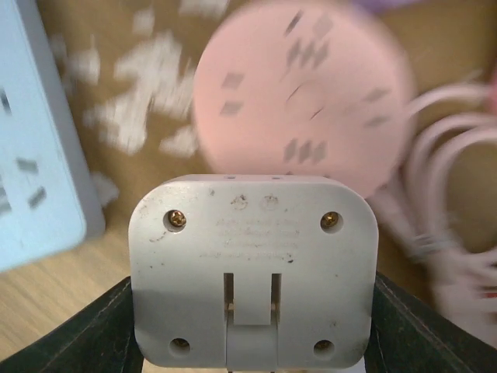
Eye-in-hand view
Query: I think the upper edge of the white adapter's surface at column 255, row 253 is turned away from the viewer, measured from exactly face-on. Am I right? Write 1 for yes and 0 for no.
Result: 0
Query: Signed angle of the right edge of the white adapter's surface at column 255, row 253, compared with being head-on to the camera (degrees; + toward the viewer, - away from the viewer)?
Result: -2
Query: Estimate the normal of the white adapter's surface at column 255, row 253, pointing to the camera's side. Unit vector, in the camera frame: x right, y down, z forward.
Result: (0.00, 0.13, -0.99)
